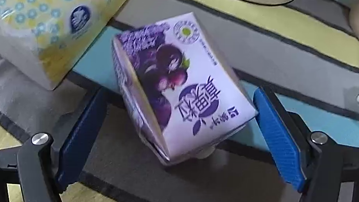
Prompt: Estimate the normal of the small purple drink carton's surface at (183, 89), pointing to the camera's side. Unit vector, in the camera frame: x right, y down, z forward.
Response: x=0.14, y=-0.35, z=-0.93

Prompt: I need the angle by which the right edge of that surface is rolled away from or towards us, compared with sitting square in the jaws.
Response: 8° away

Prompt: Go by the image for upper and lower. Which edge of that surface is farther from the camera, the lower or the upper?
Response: Upper

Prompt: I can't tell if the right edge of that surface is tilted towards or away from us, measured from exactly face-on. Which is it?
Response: Away

